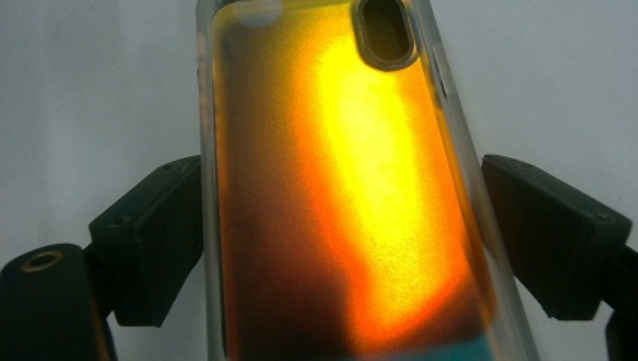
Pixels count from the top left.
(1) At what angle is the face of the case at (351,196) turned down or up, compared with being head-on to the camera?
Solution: 16 deg up
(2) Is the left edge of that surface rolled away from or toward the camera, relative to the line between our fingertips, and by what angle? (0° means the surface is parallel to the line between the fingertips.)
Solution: 2 deg toward the camera
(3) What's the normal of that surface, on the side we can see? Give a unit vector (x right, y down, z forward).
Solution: (0.04, -0.31, -0.95)
